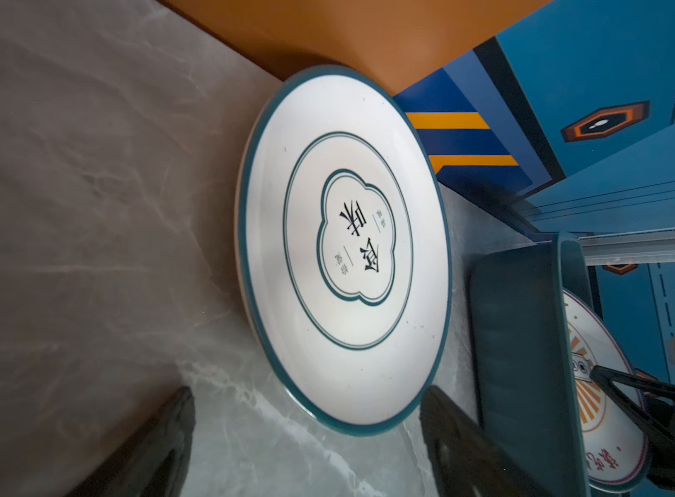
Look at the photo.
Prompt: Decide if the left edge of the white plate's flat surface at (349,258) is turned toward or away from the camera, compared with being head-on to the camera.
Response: toward

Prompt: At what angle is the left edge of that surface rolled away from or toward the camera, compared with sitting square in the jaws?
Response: toward by 41°

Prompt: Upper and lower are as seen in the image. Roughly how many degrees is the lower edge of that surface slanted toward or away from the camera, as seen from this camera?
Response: toward by 7°

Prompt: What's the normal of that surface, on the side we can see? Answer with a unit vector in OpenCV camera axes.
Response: (0.73, -0.10, -0.68)

